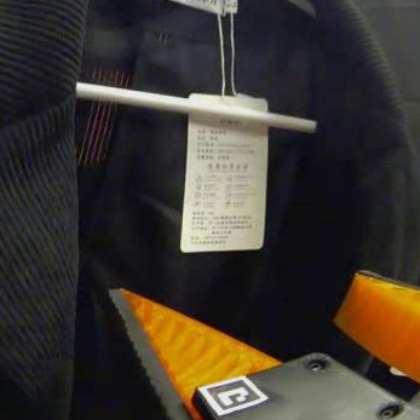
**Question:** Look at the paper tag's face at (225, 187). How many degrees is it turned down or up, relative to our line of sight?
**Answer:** down by 4 deg

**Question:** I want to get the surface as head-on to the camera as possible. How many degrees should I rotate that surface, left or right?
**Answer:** turn it left by 28 deg

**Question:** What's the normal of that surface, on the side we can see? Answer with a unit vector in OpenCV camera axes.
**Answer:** (0.43, 0.12, -0.89)

